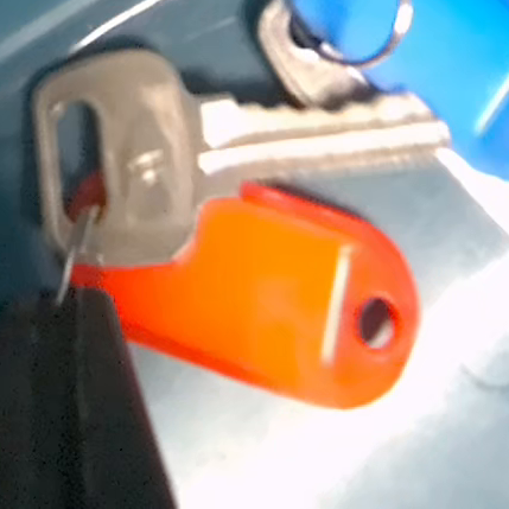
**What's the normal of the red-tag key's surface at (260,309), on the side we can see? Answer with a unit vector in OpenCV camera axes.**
x=0.26, y=0.38, z=-0.89

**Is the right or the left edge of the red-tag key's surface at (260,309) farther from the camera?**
right

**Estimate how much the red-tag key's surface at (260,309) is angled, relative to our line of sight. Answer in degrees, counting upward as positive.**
-26

